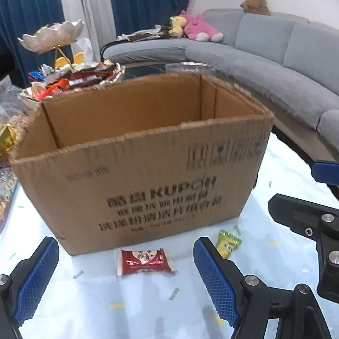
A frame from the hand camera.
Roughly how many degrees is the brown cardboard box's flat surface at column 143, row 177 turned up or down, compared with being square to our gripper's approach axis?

29 degrees down

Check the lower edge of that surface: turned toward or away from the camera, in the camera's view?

Away

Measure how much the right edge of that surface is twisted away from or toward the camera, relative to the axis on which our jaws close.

9 degrees away

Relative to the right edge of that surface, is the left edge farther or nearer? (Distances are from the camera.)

Nearer

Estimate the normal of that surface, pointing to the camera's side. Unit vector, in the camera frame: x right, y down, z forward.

(0.31, 0.63, -0.71)

